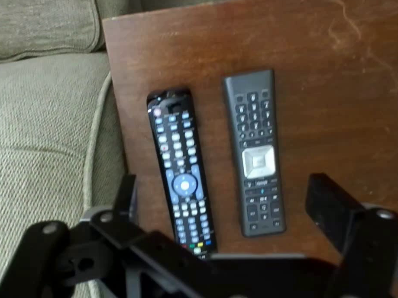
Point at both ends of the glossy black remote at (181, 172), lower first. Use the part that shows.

(196, 259) and (168, 89)

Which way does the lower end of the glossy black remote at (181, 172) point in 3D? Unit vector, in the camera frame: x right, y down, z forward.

[0.14, 0.94, 0.31]

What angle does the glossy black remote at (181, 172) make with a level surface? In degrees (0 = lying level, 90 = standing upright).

0°.

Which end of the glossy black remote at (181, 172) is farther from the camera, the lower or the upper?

The lower end.

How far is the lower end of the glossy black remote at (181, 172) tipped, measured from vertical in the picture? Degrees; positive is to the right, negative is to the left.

9

